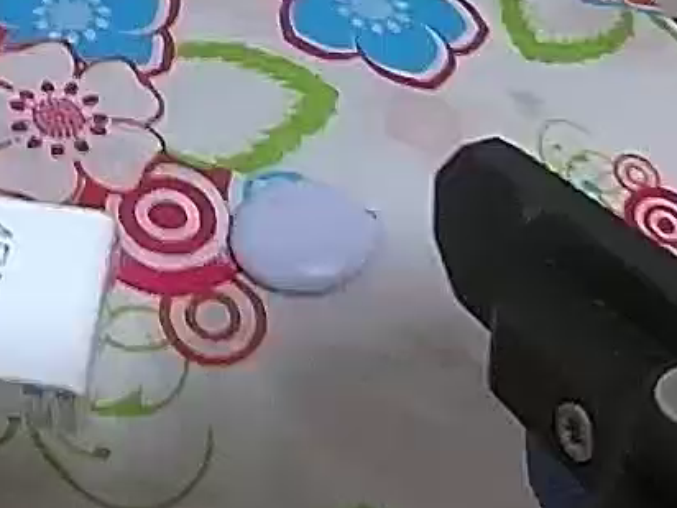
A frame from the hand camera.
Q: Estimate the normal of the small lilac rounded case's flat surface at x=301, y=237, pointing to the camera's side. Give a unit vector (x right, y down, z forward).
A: x=0.18, y=-0.54, z=-0.82
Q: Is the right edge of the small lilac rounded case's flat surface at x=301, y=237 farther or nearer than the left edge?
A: Farther.
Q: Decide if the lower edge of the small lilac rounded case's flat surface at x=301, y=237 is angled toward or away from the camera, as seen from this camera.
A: Toward.
